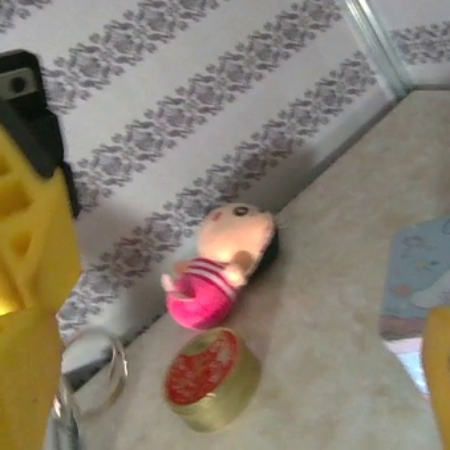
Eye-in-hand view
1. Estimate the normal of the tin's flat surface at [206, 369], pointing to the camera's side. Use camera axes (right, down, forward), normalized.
[-0.53, -0.74, -0.42]
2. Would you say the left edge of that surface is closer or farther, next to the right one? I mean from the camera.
farther
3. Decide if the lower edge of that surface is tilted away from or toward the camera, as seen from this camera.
toward
